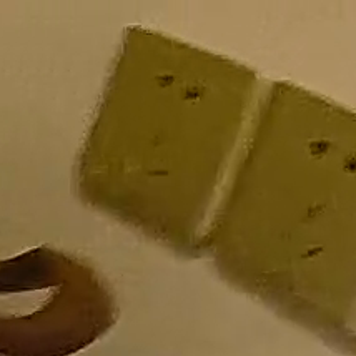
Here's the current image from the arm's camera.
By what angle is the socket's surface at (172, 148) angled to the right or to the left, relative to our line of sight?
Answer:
40 degrees left.
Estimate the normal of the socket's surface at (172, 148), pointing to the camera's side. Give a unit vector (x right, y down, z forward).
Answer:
[-0.62, -0.24, -0.75]
